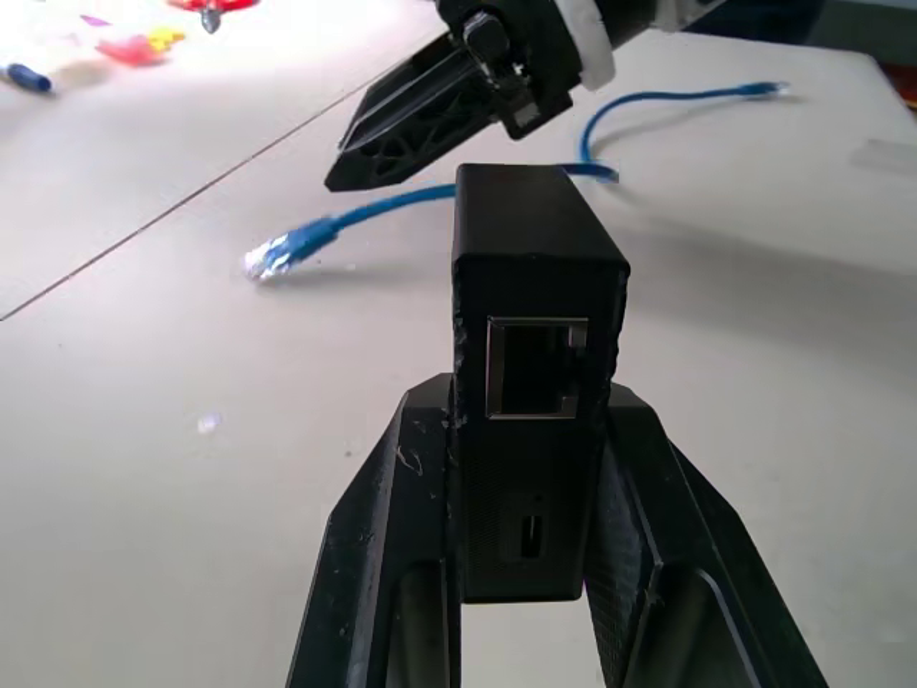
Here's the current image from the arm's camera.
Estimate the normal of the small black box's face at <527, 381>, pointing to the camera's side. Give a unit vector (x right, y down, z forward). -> [0.02, 0.28, -0.96]
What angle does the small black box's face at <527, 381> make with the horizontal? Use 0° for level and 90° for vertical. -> 63 degrees
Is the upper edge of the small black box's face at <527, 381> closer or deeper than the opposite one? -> Closer
